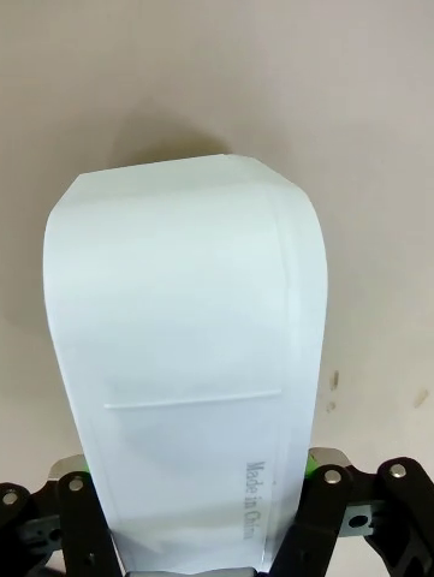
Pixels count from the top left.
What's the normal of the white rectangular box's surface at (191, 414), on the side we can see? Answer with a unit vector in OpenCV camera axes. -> [0.14, 0.39, -0.91]
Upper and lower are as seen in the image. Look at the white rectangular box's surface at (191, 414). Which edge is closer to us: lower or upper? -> The upper edge
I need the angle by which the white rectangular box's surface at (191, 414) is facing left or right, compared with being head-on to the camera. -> Right by 6 deg
